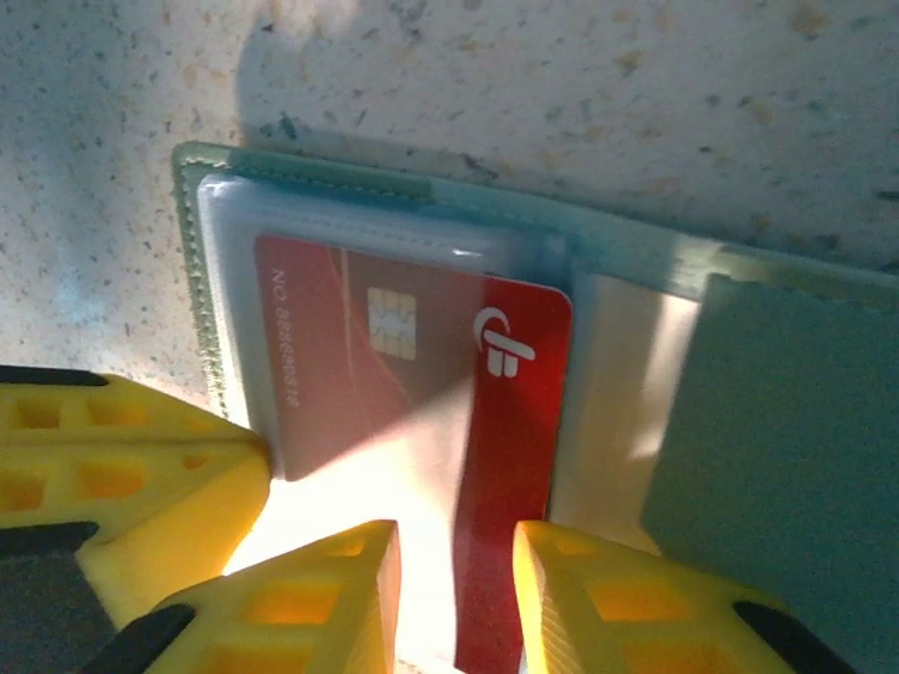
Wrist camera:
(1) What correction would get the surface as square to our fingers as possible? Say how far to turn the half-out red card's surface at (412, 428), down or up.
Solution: Turn it 2° down
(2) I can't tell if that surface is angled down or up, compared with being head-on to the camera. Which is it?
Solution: Down
